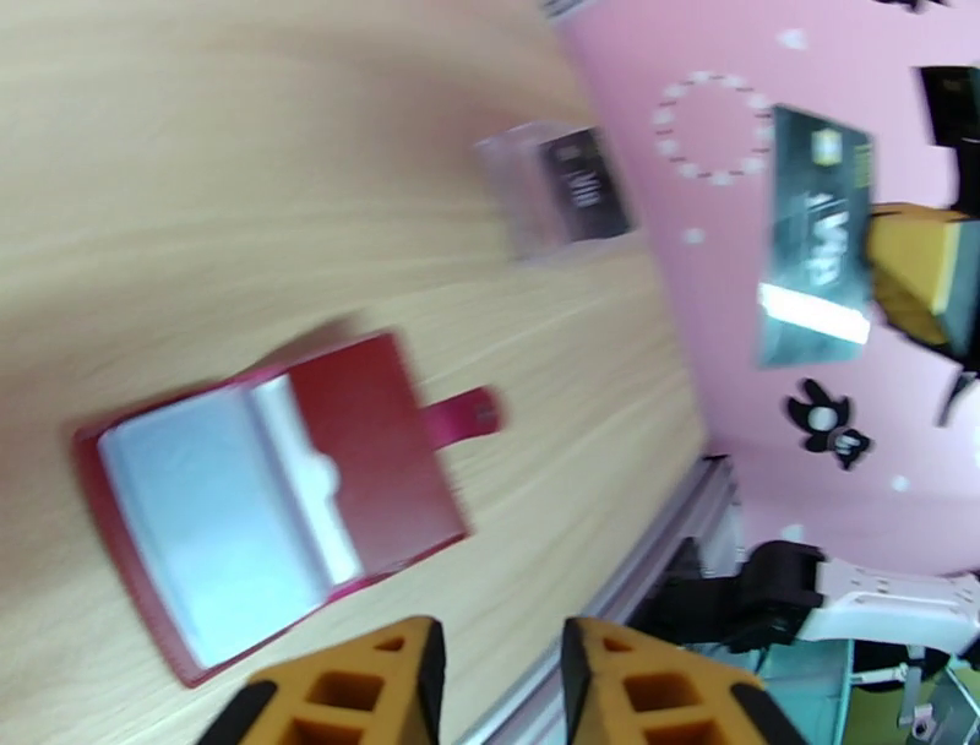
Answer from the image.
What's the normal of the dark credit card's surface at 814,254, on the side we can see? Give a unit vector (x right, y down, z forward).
(0.02, 0.39, -0.92)

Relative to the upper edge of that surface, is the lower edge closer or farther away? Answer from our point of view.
Farther away

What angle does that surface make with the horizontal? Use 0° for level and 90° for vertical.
59 deg

